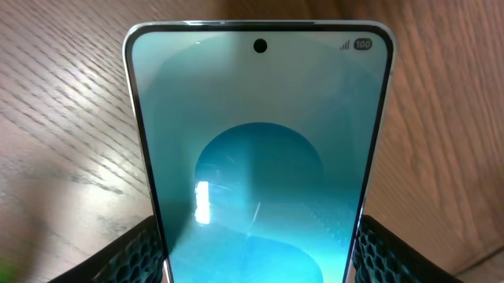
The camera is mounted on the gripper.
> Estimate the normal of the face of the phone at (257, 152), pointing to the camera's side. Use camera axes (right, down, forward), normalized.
(-0.01, 0.42, -0.91)
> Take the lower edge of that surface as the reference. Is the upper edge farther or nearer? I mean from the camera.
nearer
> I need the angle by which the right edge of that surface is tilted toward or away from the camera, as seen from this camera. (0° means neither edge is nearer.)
away by 1°
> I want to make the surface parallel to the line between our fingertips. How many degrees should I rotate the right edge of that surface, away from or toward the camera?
0°
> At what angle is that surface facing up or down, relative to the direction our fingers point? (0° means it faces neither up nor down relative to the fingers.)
up by 1°
